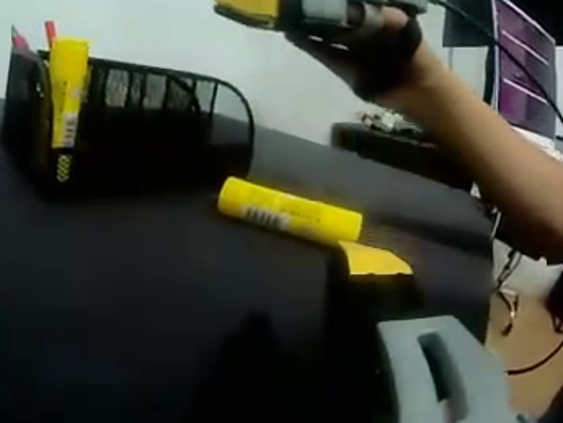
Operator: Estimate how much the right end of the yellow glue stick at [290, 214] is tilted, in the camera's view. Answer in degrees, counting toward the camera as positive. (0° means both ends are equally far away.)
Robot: 2
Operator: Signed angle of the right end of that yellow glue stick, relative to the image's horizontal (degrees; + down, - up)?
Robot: 16
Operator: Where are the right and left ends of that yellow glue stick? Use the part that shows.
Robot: [360, 233] and [219, 193]
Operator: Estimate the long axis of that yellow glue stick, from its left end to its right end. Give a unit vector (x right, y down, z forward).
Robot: [0.95, 0.29, -0.05]
